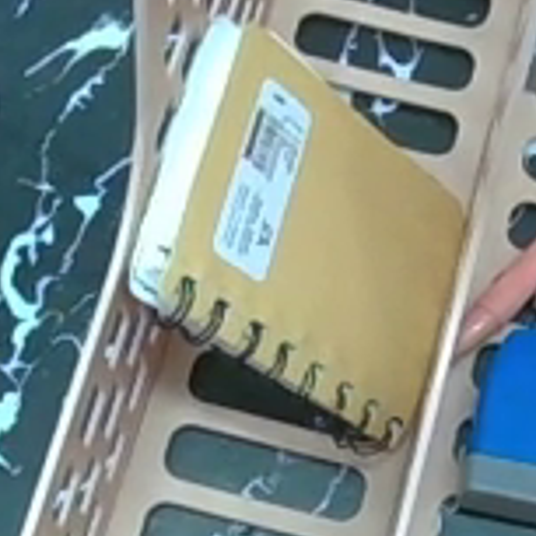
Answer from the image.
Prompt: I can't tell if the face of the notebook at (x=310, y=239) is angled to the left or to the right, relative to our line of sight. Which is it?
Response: right

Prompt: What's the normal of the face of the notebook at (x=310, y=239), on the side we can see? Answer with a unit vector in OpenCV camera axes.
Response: (0.71, -0.06, -0.70)

